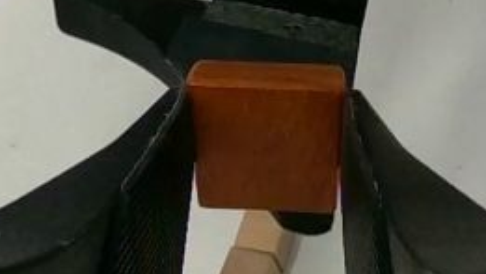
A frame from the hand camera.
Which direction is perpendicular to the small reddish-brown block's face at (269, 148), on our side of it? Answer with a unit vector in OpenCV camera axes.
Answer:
x=-0.04, y=0.58, z=-0.82
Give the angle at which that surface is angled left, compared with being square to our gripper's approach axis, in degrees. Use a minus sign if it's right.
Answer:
-2
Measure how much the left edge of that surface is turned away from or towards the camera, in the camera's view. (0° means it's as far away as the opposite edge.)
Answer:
1 deg away from the camera.
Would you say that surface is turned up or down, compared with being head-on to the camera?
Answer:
Down.
